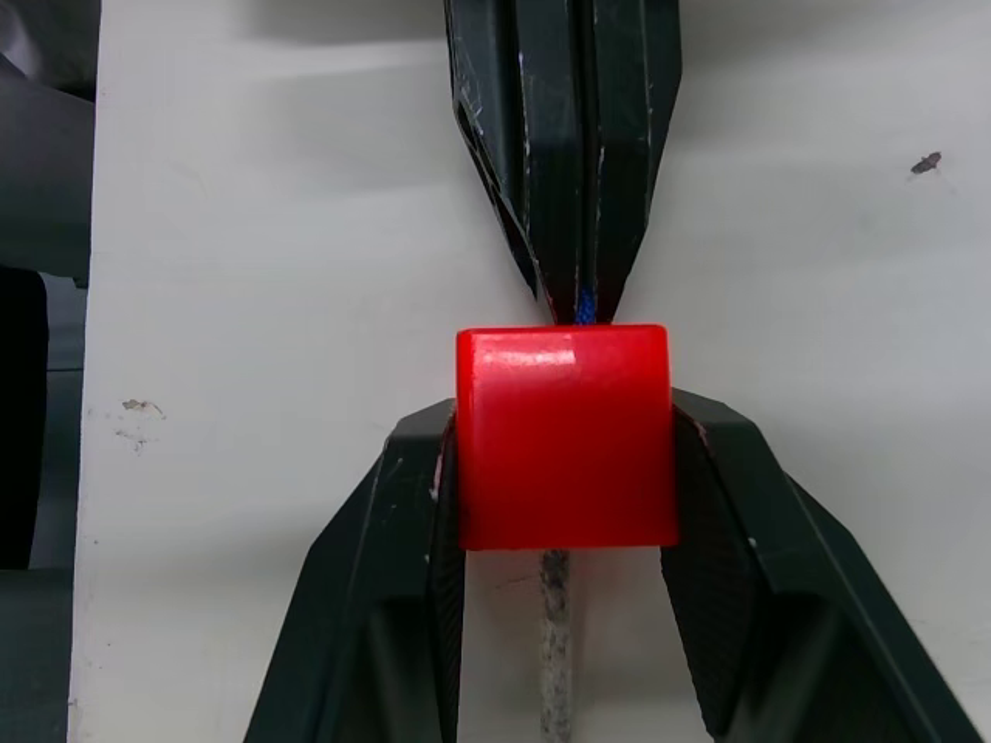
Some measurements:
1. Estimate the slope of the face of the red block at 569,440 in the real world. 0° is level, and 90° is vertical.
5°
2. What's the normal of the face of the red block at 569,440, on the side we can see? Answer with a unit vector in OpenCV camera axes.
x=-0.02, y=-0.15, z=-0.99
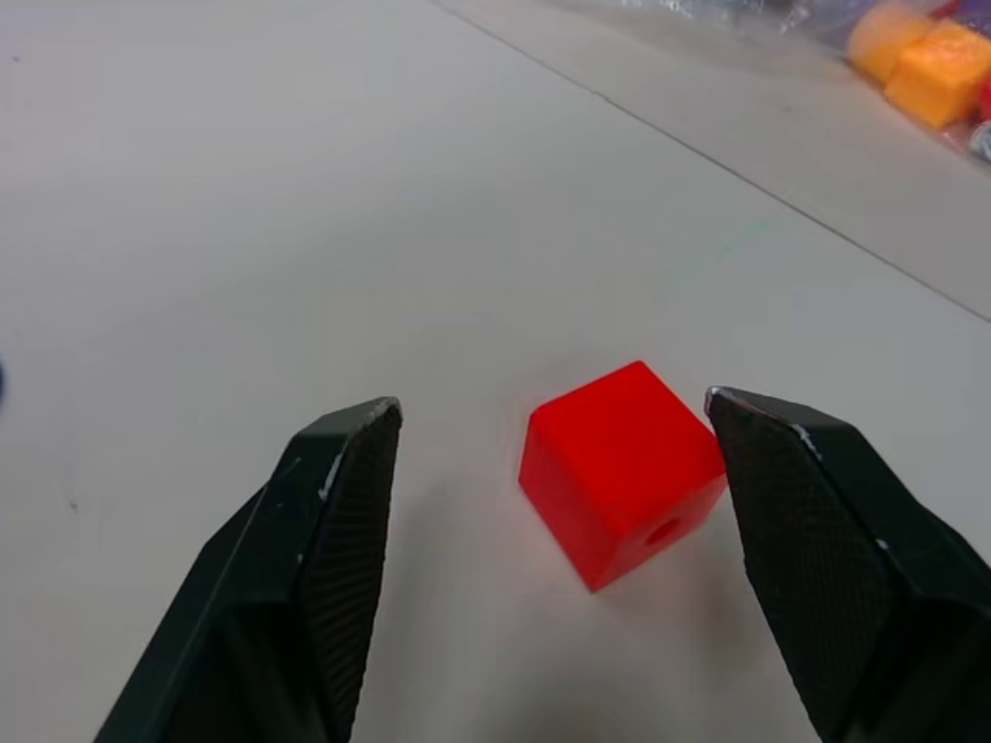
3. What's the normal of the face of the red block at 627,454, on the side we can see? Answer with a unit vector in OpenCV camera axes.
x=0.01, y=-0.64, z=-0.77
